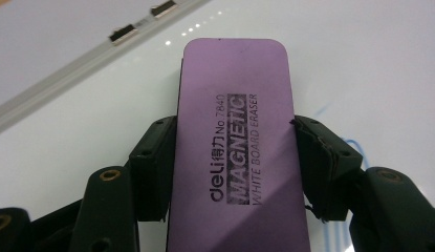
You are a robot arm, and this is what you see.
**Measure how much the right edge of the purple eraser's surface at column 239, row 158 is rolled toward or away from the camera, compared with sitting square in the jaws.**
1 degree toward

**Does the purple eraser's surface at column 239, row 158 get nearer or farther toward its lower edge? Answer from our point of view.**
nearer

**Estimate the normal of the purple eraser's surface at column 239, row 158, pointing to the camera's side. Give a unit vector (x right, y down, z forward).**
[0.01, -0.36, -0.93]

